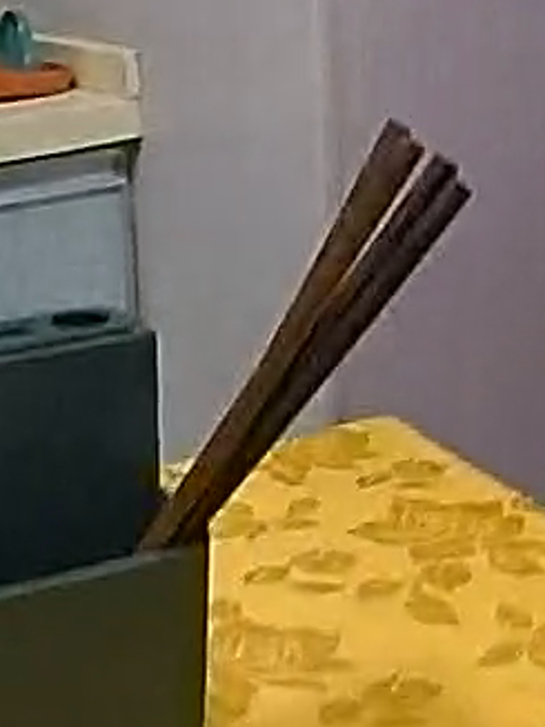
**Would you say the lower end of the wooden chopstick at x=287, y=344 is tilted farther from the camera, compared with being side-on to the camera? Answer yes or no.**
Yes.

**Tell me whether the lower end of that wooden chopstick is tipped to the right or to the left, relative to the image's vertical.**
To the left.

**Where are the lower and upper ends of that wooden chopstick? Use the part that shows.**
x=161, y=558 and x=407, y=128

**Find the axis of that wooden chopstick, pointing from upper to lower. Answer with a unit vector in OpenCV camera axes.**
(-0.48, 0.82, 0.30)

